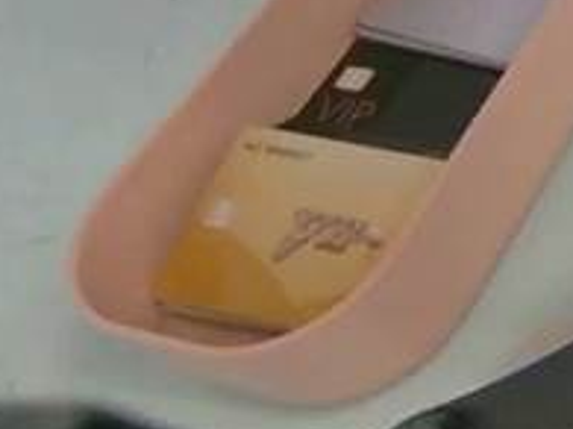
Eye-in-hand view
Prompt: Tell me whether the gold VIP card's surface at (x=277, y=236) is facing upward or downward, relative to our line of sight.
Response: Upward.

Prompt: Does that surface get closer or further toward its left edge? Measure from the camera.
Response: Further.

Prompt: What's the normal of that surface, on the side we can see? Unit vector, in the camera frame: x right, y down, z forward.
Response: (-0.59, -0.38, -0.71)

